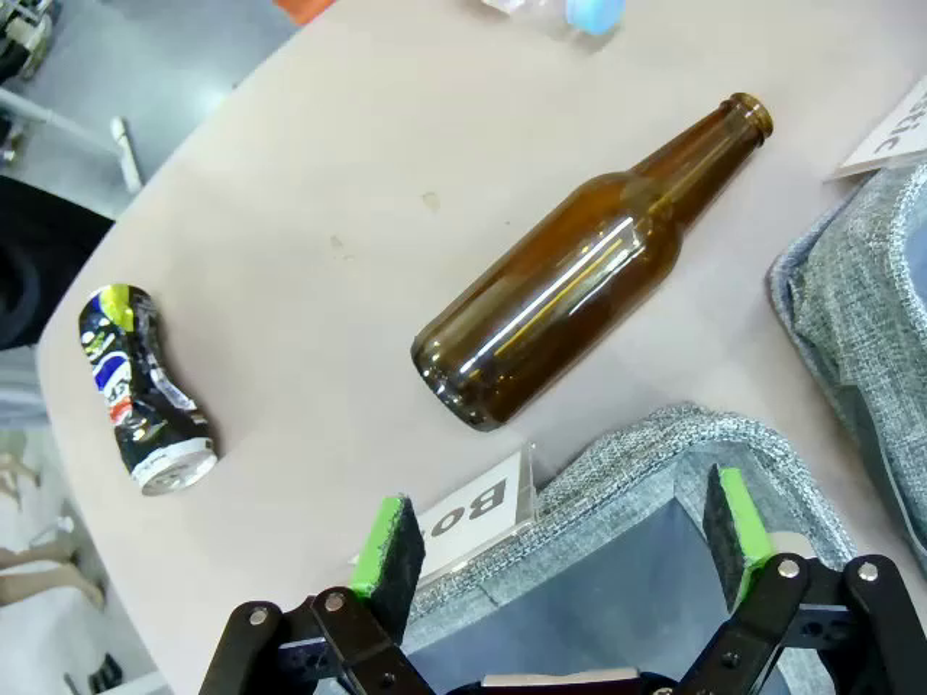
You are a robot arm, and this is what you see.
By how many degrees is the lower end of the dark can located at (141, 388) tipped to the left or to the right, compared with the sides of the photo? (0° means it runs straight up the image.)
To the right by 21°.
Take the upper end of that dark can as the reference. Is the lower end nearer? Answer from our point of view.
Yes.
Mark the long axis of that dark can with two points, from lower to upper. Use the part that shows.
(184, 487) and (105, 286)
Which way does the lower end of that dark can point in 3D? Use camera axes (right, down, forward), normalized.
x=0.54, y=0.82, z=-0.19
